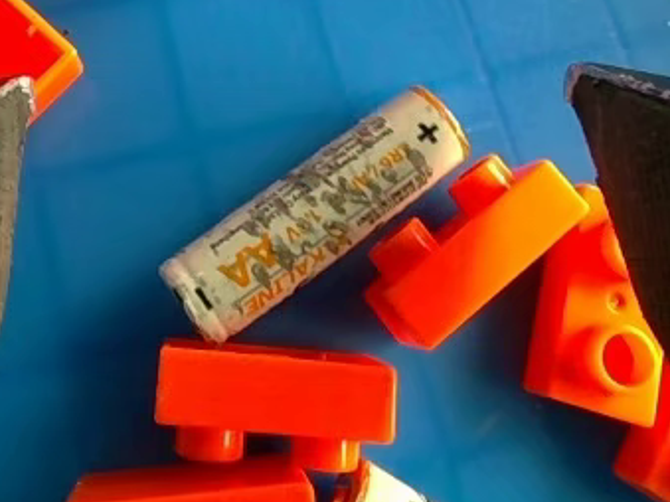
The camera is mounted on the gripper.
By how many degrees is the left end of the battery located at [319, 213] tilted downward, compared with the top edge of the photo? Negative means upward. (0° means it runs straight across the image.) 36
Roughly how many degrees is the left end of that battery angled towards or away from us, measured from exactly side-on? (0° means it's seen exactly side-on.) towards by 11°
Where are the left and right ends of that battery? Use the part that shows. [184, 310] and [453, 116]
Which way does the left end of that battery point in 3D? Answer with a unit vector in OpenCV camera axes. (-0.80, 0.58, -0.17)
